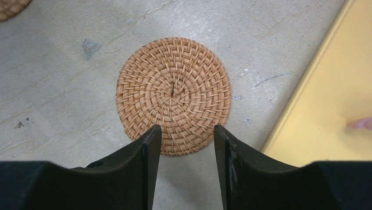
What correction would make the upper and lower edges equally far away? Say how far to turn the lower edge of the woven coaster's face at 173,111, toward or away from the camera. Turn it 1 degree away from the camera.
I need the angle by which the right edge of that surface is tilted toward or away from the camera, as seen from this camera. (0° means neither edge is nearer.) 6 degrees toward the camera.
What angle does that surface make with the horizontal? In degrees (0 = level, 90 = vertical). 1 degree.
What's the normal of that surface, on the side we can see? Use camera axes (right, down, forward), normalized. [-0.03, -0.04, -1.00]
